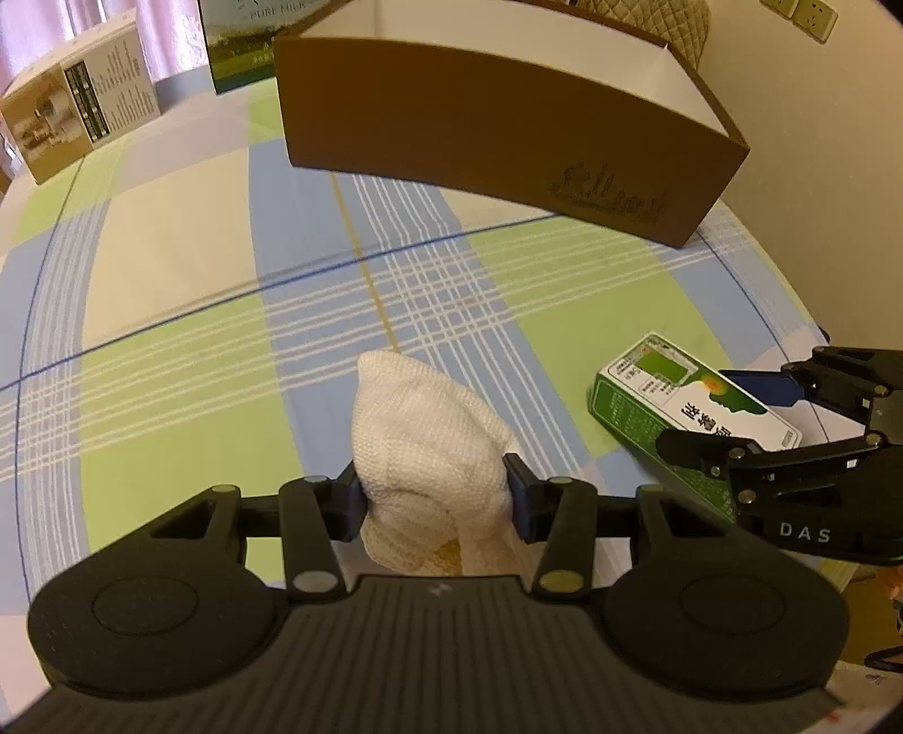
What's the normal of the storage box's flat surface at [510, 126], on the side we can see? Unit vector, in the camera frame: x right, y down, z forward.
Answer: [-0.17, 0.88, -0.44]
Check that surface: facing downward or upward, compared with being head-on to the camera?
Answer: down
